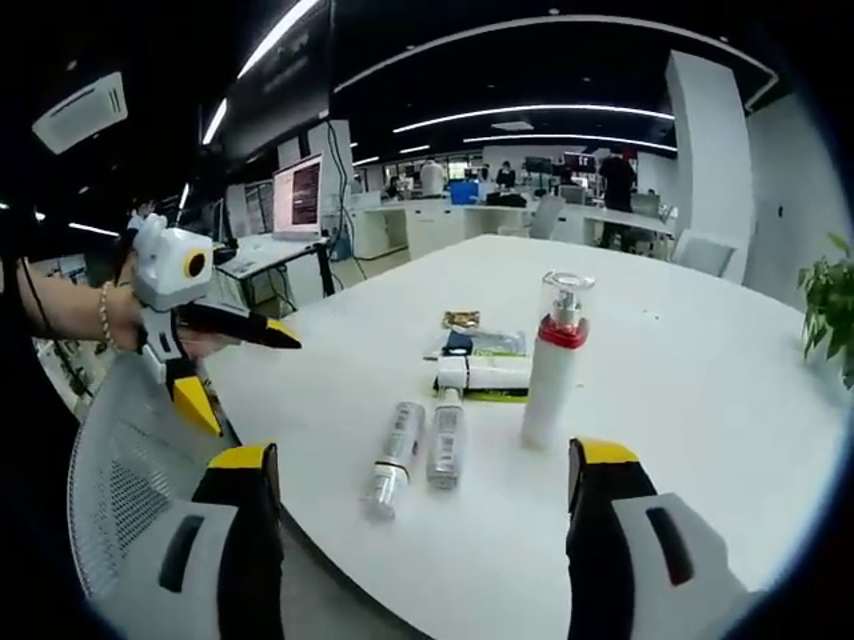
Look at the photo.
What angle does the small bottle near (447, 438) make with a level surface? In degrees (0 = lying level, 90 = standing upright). 1 degree.
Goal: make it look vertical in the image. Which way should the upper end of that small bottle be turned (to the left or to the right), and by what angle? Turn it left by 5 degrees.
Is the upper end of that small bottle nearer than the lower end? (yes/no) No.
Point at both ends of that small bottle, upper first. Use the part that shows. (451, 388) and (443, 488)
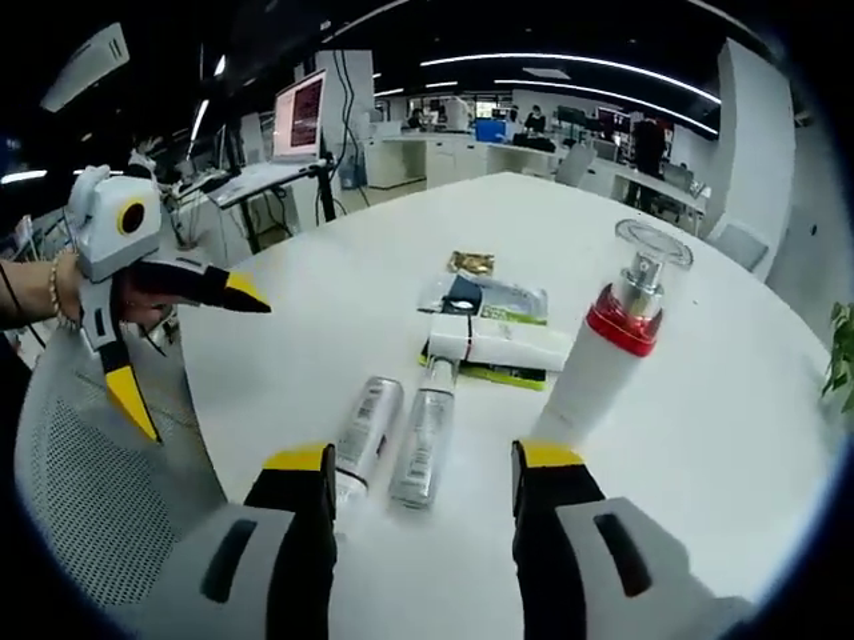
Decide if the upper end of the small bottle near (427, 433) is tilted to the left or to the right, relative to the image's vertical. Right.
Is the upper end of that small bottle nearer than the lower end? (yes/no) No.
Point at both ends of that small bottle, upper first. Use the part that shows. (445, 359) and (409, 507)
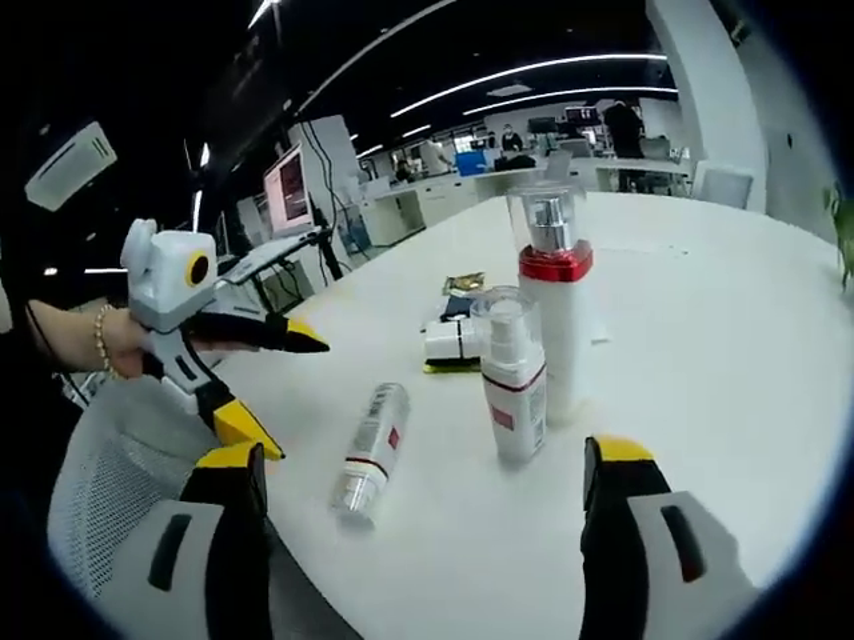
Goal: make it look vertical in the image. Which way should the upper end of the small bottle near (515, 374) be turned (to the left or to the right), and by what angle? Turn it right by 5 degrees.
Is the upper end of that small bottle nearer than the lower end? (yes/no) Yes.
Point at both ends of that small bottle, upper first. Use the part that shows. (505, 286) and (519, 463)
